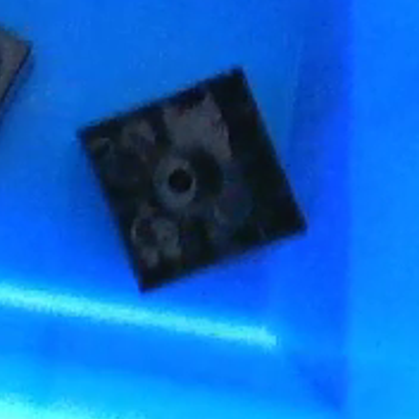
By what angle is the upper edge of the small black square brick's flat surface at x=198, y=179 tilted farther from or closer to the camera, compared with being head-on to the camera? 2° farther from the camera
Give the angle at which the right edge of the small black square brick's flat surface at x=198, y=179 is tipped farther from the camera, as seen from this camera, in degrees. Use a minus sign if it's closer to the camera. 6
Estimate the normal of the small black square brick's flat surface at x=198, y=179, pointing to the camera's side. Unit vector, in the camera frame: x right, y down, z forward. (0.12, 0.00, -0.99)
